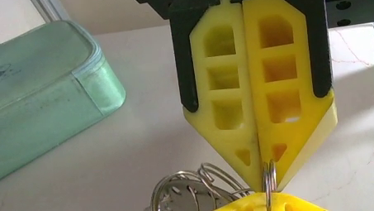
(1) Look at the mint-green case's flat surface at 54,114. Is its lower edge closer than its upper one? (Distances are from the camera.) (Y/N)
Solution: N
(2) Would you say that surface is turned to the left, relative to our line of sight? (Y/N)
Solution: N
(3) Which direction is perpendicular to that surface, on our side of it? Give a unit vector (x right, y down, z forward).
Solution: x=0.47, y=0.38, z=-0.80
